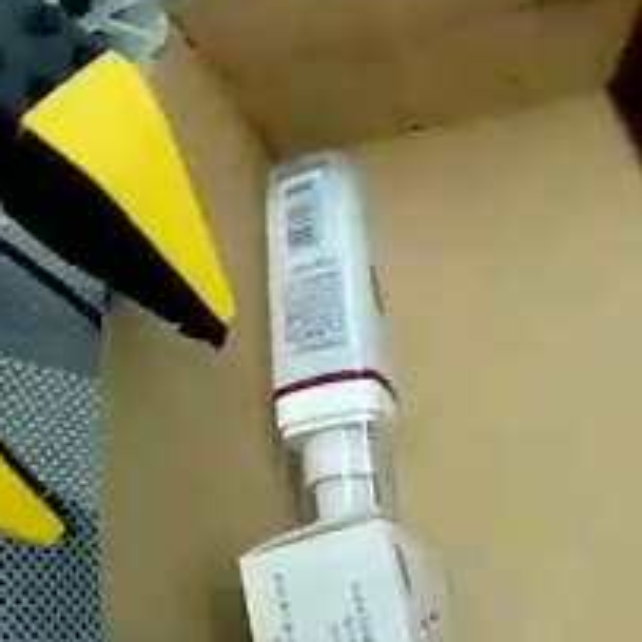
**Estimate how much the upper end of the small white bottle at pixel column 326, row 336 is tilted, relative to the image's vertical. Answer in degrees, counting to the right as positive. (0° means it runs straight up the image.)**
-5

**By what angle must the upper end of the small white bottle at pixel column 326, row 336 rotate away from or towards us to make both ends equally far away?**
turn it 31° towards us

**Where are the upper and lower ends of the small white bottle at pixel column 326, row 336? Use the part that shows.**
column 310, row 154 and column 345, row 519

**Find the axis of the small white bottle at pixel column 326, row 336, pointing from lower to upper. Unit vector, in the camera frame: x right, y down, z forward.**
[-0.08, -0.86, 0.50]

